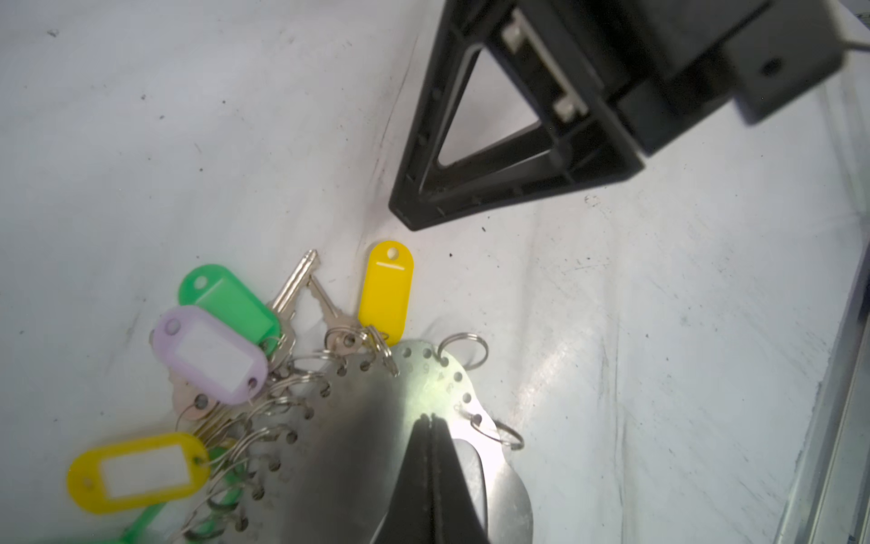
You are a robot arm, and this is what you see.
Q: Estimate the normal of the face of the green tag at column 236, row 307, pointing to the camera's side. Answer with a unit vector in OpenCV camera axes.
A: x=0.16, y=-0.28, z=-0.95
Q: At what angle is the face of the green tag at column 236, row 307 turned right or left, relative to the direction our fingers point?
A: Right by 11 deg
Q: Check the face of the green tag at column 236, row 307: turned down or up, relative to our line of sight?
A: Up
